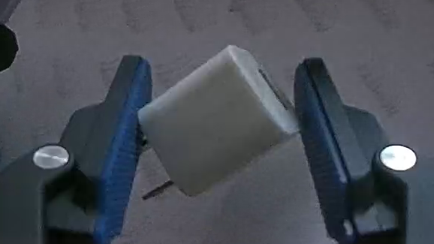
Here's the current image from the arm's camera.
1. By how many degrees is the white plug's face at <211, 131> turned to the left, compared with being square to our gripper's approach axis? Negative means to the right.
15
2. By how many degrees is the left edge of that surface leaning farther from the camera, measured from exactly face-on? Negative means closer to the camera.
14
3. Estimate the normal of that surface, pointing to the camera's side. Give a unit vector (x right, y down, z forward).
[-0.22, 0.12, -0.97]
